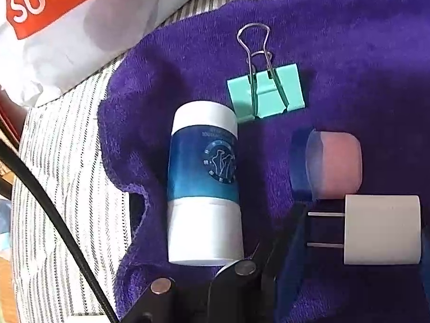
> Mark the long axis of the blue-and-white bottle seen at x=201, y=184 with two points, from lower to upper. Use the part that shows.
x=210, y=266 and x=202, y=100
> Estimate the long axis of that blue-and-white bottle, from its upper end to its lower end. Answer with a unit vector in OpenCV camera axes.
[0.03, 0.91, -0.41]
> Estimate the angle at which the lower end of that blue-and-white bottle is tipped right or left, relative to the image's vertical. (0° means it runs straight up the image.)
3° right
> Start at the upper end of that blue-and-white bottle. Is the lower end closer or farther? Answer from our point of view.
Closer
